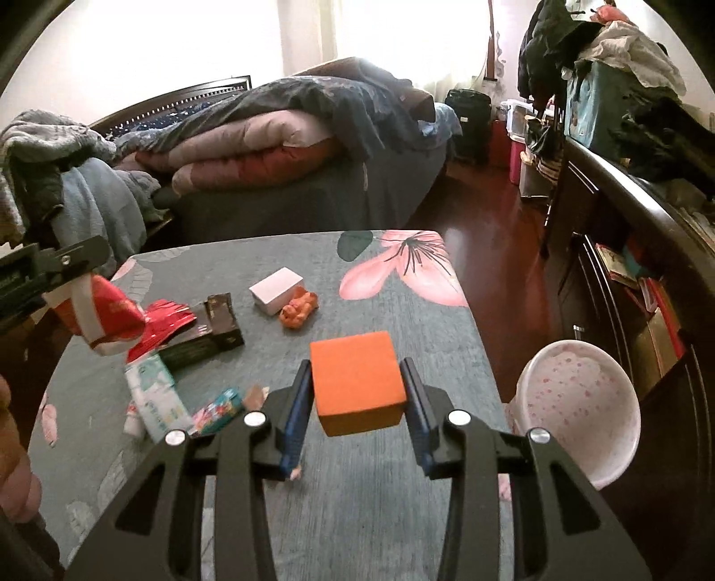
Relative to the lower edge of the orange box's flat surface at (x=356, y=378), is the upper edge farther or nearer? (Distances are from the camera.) Farther.
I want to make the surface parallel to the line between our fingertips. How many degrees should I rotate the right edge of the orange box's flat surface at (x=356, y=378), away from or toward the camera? Turn it away from the camera by 1°.
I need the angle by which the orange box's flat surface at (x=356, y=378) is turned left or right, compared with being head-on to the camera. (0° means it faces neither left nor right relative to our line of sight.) Left by 2°.
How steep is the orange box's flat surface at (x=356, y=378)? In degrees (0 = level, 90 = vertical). 5°.
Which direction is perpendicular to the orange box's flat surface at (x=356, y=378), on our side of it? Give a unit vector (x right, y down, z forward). [-0.02, -0.70, -0.72]
